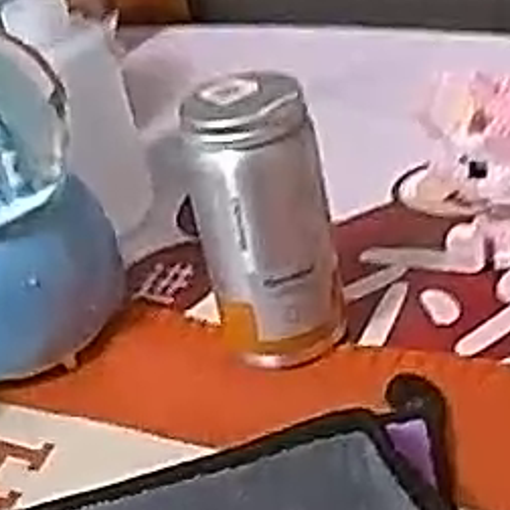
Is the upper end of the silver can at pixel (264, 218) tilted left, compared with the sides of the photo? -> Yes
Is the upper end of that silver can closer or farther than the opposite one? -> Closer
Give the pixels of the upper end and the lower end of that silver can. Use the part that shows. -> (240, 71) and (289, 365)
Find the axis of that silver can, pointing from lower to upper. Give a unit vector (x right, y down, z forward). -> [-0.16, -0.89, -0.42]
